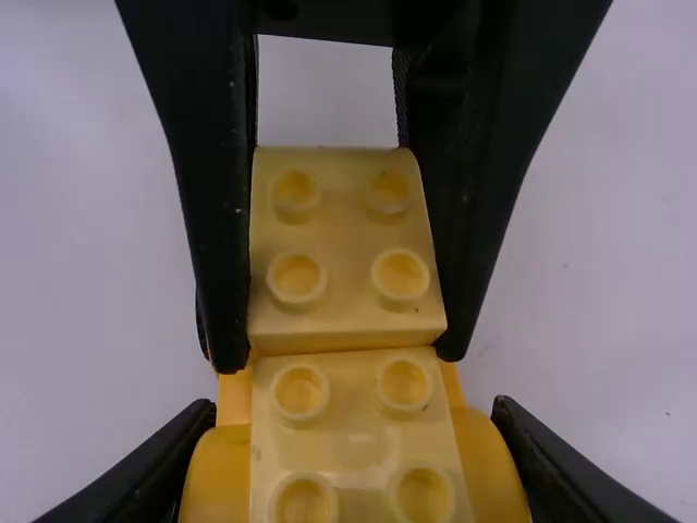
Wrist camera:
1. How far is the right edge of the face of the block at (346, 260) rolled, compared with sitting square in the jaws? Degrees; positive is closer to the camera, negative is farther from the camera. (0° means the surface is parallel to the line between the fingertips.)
-6
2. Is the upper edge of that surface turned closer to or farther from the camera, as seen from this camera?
Farther from the camera
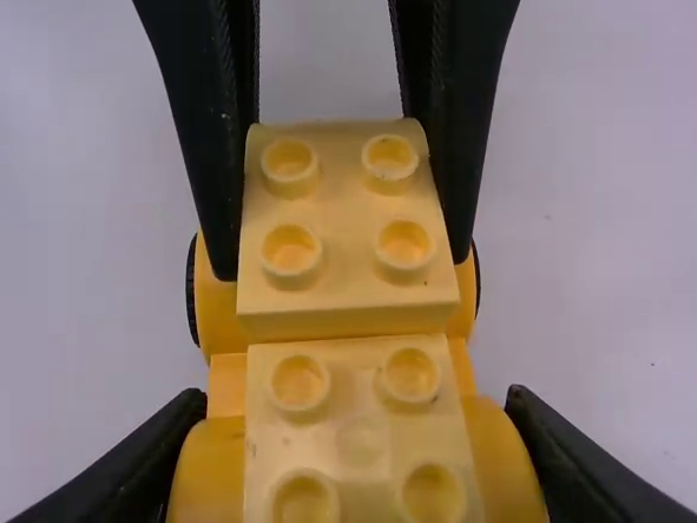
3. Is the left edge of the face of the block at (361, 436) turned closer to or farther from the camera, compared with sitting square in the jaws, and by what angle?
1 degree closer to the camera
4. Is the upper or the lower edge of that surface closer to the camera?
The lower edge
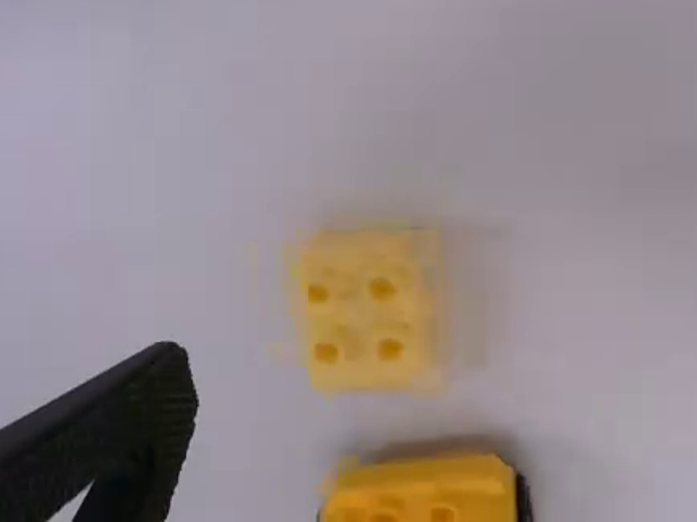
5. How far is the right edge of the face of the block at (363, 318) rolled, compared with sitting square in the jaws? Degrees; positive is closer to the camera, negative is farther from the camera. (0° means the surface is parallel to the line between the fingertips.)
1
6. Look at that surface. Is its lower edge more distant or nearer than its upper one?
More distant
